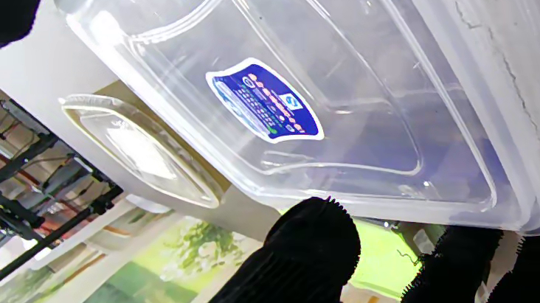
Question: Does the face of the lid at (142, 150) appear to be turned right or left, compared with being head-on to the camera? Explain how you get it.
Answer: Normal (right, down, forward): [-0.64, 0.67, -0.38]
Result: left

